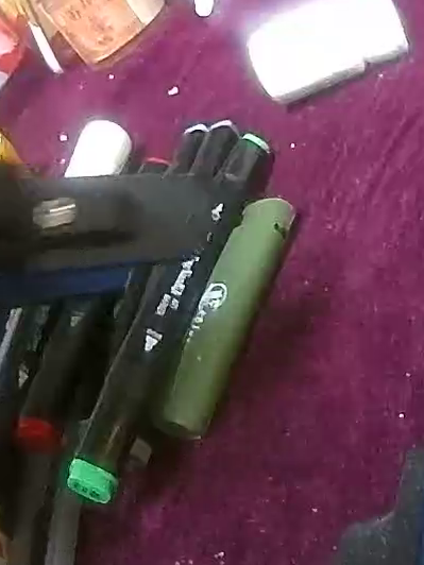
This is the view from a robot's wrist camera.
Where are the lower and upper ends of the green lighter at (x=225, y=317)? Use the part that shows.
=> (x=177, y=438) and (x=279, y=198)
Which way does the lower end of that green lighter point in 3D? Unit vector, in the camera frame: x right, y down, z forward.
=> [-0.38, 0.81, -0.45]
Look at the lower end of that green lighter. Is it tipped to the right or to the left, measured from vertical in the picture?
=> Left.
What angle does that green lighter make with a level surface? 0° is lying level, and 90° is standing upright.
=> 0°.
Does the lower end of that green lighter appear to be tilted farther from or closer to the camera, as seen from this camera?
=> Closer.
